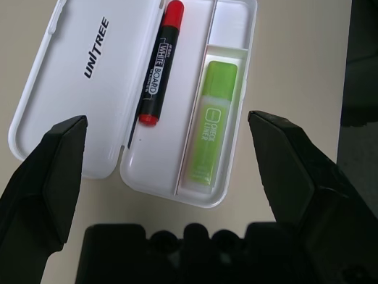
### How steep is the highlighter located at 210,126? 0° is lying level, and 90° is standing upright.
0°

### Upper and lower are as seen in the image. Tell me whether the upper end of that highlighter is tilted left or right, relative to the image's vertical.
right

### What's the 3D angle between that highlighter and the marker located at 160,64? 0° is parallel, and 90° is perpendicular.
1°

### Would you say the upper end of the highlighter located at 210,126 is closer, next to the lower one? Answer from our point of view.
no

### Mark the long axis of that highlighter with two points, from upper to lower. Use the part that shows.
223,62 and 197,190

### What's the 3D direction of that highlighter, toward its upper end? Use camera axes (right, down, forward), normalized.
(0.22, -0.95, 0.21)

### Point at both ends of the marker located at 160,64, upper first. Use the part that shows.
177,0 and 145,124

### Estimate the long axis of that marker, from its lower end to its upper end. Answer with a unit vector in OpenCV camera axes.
(0.20, -0.95, 0.22)

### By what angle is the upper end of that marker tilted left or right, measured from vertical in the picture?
14° right

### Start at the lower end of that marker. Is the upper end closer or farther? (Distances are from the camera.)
farther

